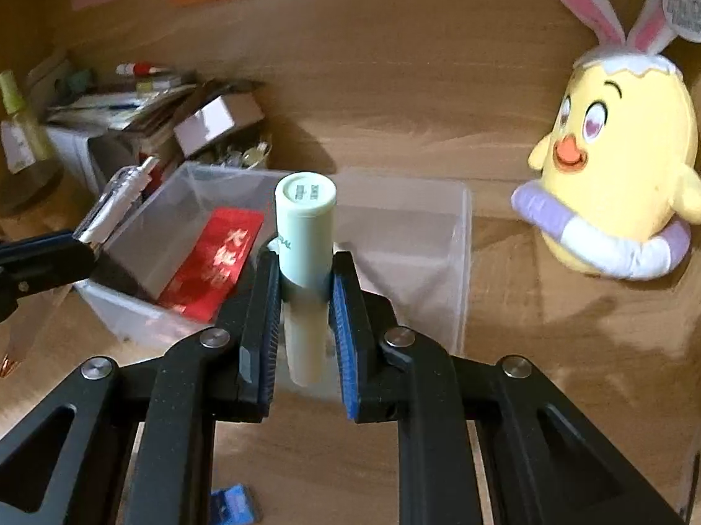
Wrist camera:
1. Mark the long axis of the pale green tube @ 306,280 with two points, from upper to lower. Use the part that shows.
305,172 and 306,388
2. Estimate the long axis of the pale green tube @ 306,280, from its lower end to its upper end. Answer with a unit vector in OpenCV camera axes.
(0.06, -0.77, -0.64)
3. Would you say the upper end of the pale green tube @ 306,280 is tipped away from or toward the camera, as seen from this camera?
Toward the camera.
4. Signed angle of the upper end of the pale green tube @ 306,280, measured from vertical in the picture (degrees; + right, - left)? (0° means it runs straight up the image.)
0
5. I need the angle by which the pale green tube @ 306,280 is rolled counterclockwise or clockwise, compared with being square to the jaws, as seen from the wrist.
Counterclockwise by 1 degree.
